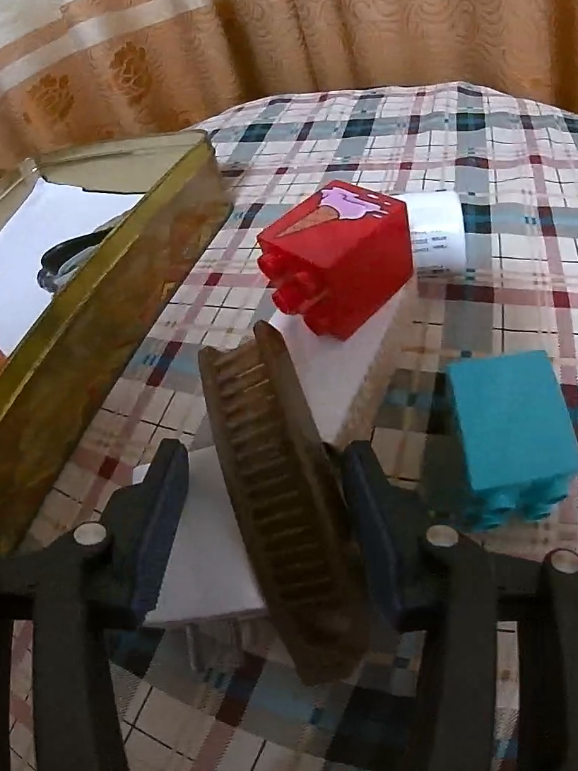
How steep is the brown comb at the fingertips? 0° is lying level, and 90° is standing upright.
16 deg
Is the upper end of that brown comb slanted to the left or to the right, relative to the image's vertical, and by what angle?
left by 18 deg
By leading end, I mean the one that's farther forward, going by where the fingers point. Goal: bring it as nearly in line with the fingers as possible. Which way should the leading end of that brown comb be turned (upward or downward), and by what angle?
turn it down by 46 deg
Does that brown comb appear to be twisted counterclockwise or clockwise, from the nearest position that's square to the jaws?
CCW
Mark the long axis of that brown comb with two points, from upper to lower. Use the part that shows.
(233, 329) and (344, 677)
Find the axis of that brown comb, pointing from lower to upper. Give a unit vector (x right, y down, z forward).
(-0.31, -0.89, 0.35)
